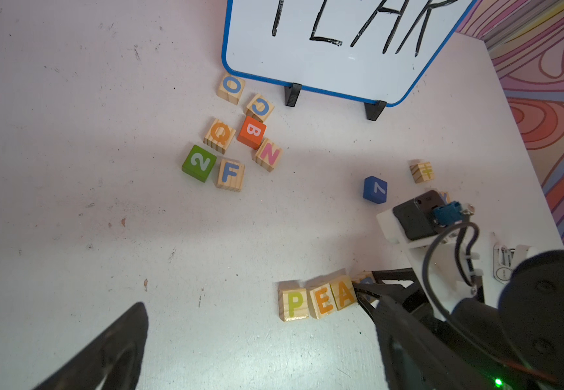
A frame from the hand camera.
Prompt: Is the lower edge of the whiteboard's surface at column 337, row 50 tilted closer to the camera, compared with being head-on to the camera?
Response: no

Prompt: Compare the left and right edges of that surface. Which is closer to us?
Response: the left edge

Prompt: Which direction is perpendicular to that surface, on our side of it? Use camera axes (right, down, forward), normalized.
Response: (0.23, 0.75, -0.62)

